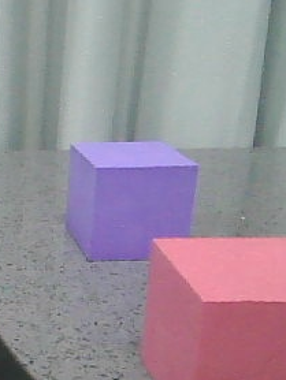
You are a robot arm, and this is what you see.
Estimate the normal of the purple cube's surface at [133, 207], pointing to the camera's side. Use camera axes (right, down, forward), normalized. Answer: (0.32, 0.33, -0.89)
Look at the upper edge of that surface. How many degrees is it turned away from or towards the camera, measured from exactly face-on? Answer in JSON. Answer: {"direction": "towards", "degrees": 22}
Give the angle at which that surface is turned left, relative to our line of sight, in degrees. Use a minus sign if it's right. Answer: -19
